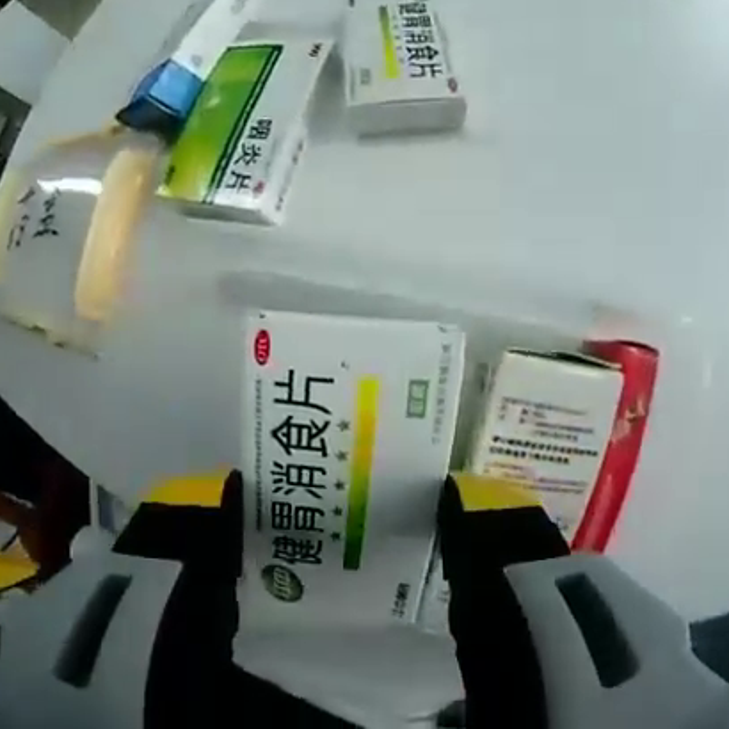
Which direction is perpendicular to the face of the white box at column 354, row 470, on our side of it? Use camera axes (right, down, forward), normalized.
x=-0.03, y=0.15, z=-0.99
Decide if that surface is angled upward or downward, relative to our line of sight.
Down
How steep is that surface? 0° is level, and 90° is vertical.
10 deg
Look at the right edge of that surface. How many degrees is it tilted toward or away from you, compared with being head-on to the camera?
3 deg toward
